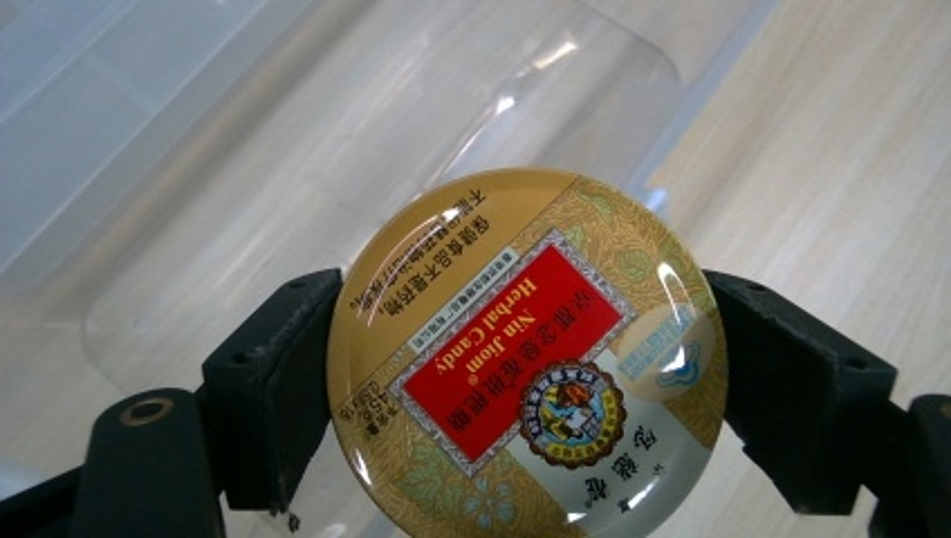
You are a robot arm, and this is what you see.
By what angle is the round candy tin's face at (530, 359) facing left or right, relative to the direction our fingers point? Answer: 1 degree left
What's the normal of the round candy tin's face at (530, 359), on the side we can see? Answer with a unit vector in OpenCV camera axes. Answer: x=-0.01, y=-0.13, z=-0.99
